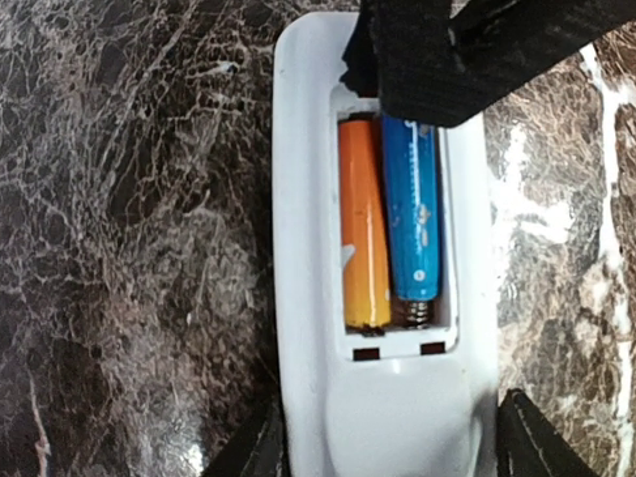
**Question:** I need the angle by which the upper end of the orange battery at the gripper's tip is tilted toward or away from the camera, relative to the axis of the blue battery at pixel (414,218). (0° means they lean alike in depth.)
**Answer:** 7 deg away.

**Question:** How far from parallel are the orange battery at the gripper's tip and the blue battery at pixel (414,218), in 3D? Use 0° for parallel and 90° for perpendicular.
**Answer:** 7 deg.

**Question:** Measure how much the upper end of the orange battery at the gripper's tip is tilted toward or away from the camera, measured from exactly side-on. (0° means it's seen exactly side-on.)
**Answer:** 5 deg away.

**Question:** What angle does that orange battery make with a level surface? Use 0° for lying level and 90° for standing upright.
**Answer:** 1 deg.

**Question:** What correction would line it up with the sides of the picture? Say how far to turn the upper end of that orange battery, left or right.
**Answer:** Turn it 3 deg right.

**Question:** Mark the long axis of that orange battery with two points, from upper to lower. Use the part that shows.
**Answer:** (357,120) and (369,328)

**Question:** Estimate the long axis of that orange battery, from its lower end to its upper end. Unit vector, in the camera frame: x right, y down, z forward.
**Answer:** x=-0.04, y=-1.00, z=0.06

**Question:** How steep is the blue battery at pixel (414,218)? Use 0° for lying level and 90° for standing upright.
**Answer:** 7 deg.

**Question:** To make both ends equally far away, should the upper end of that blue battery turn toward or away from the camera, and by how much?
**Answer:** Turn it 1 deg away from the camera.

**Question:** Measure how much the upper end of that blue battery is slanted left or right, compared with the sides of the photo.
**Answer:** 3 deg left.

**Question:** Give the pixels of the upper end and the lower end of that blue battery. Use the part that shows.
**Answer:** (407,113) and (420,322)

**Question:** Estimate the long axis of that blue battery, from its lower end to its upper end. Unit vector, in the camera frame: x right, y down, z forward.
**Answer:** x=-0.06, y=-1.00, z=-0.05

